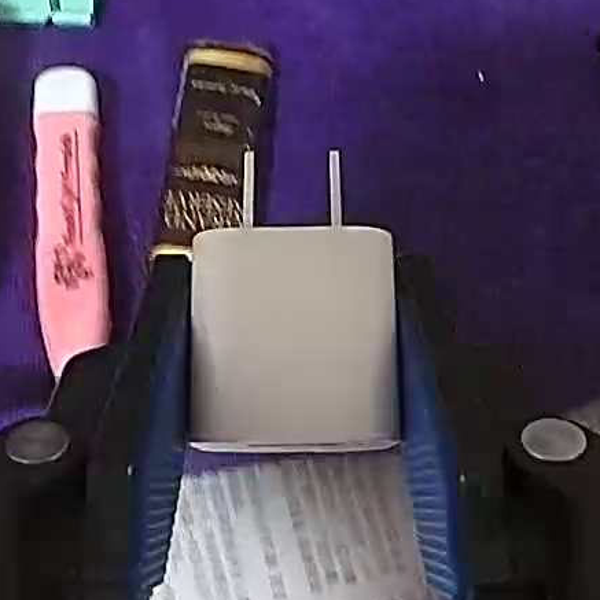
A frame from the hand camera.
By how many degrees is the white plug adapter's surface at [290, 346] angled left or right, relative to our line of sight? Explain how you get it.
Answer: Normal (right, down, forward): [0.02, -0.04, -1.00]
Result: 0°.
